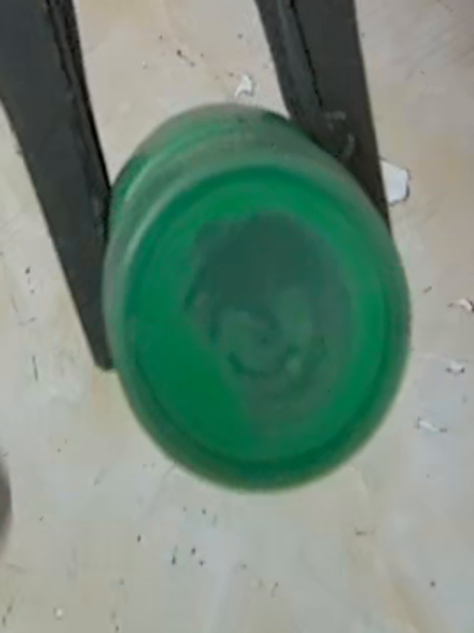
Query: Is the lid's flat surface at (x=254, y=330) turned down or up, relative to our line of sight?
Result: Down
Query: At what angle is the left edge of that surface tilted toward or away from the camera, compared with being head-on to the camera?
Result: 6 degrees toward the camera
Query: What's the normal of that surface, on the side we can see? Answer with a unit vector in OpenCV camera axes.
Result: [0.09, 0.23, -0.97]
